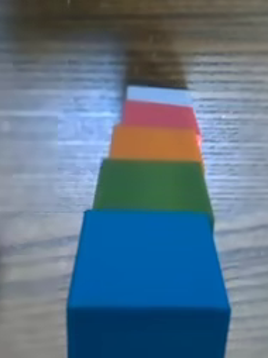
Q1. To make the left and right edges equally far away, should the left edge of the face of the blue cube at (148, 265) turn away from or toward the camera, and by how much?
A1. turn it away from the camera by 2 degrees

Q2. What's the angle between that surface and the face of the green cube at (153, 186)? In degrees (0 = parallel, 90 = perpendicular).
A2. 5 degrees

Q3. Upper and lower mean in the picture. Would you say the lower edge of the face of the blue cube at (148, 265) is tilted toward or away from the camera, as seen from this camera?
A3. toward the camera

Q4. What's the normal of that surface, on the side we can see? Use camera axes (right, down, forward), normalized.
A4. x=0.01, y=-0.86, z=-0.50

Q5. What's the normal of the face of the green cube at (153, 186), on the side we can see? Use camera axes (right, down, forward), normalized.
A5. x=0.00, y=-0.82, z=-0.57

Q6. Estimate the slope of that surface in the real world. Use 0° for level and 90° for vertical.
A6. 83 degrees

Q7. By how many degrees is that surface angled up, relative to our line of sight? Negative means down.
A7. 54

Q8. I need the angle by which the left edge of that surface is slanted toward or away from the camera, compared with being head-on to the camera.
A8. toward the camera by 2 degrees

